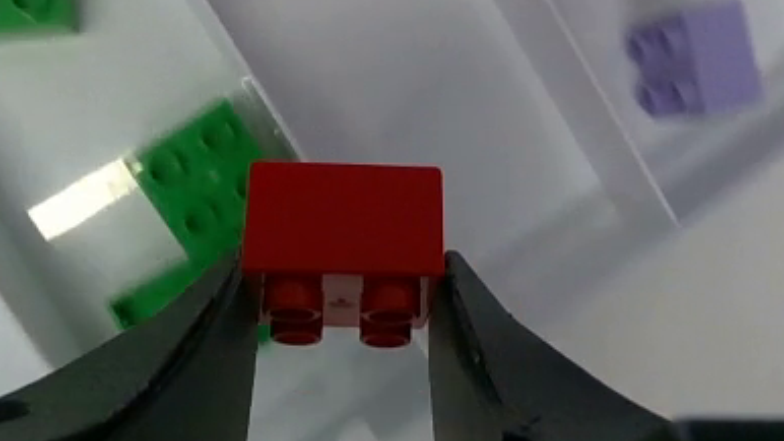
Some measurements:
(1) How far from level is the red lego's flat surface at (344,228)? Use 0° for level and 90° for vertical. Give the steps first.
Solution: Normal (right, down, forward): [0.07, -0.31, -0.95]
Up: [0.22, 0.11, -0.97]
Result: 26 deg
